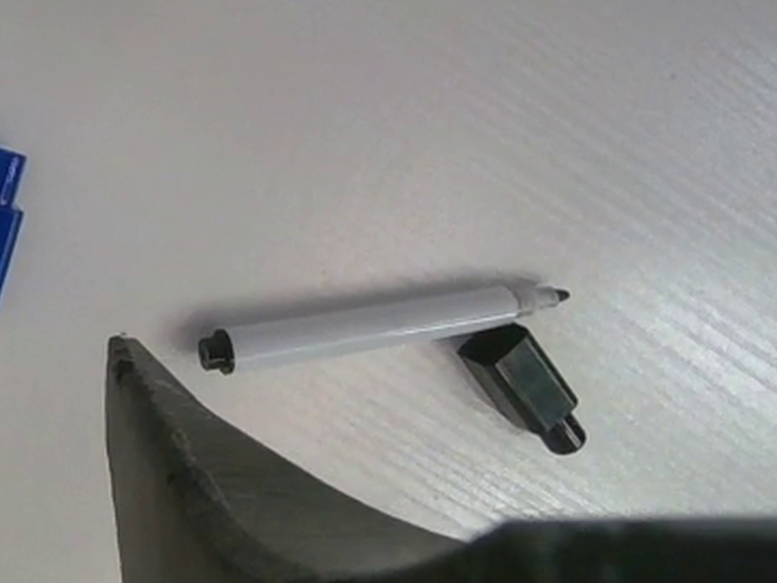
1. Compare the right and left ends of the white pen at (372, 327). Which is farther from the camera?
the right end
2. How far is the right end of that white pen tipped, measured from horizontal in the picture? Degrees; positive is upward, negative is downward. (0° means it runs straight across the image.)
10
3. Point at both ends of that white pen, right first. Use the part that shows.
(568, 292) and (199, 357)
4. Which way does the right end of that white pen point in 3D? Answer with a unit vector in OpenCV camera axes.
x=0.86, y=-0.16, z=0.49
